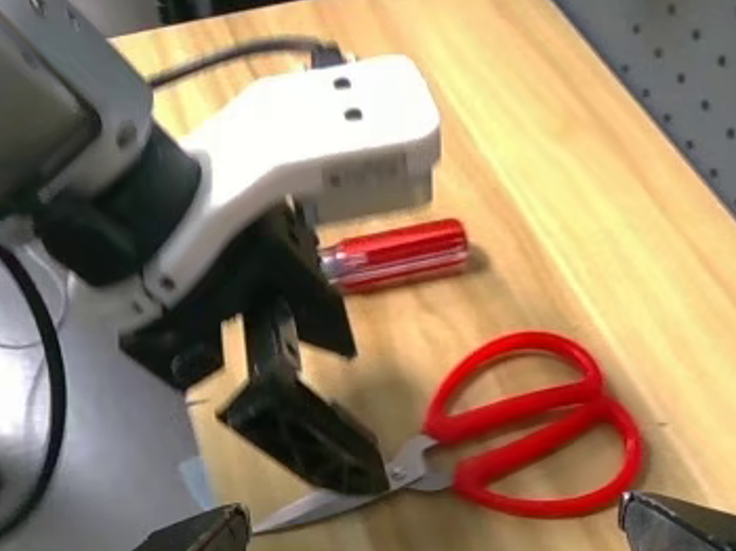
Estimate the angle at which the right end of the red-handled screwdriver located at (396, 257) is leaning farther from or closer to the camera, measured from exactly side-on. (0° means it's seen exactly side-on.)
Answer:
Farther from the camera by 7 degrees.
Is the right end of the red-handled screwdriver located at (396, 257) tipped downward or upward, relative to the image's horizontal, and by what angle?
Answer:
Upward by 13 degrees.
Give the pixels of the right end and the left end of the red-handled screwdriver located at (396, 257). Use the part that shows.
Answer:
(469, 241) and (324, 274)
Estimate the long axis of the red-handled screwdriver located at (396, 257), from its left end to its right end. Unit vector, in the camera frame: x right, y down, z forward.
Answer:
(0.97, -0.22, 0.08)
